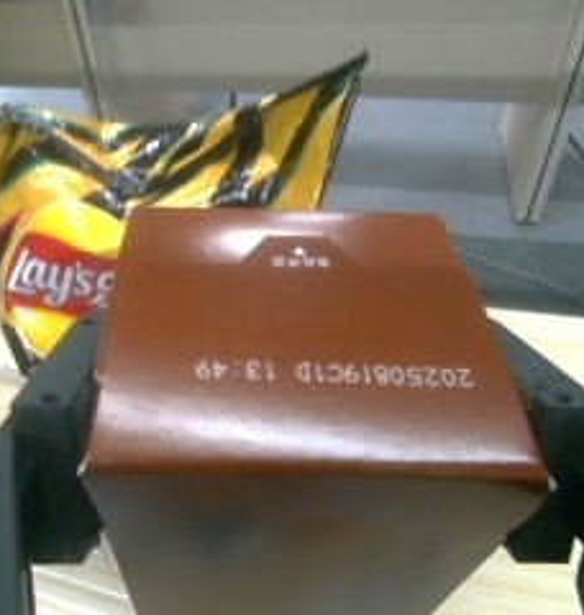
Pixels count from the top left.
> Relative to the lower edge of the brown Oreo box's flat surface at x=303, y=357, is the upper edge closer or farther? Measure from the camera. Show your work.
Normal (right, down, forward): [0.10, -0.70, -0.71]
Result: farther
